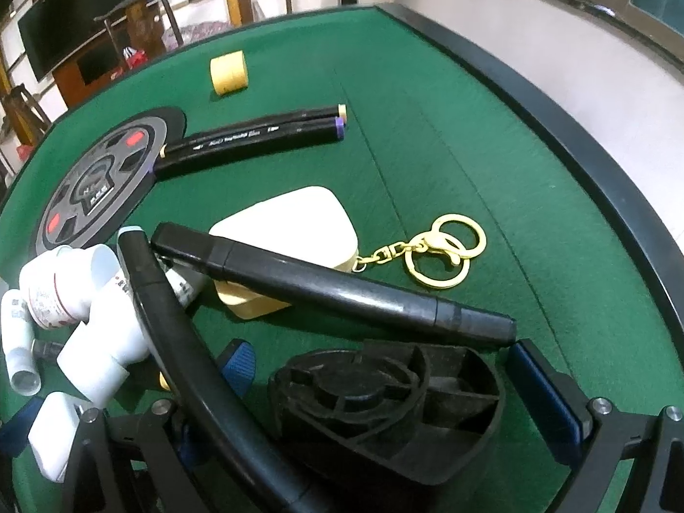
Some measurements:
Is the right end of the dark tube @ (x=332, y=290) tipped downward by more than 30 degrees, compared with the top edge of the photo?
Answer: No
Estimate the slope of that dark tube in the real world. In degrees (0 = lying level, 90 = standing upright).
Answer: 13 degrees
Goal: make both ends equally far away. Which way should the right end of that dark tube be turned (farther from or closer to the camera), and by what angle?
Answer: Turn it farther from the camera by 3 degrees
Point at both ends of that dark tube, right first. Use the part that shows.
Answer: (x=516, y=336) and (x=153, y=231)
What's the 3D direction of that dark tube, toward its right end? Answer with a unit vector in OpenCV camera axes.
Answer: [0.96, 0.28, -0.03]
